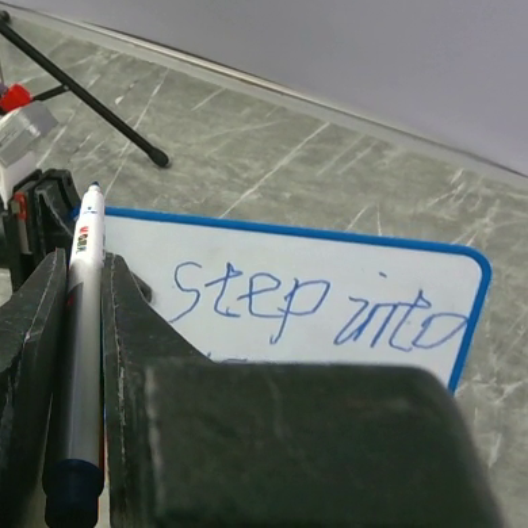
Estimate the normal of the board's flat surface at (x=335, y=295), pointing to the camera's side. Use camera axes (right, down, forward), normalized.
[0.01, 0.40, -0.92]
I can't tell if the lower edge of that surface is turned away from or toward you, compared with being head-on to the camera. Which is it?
away
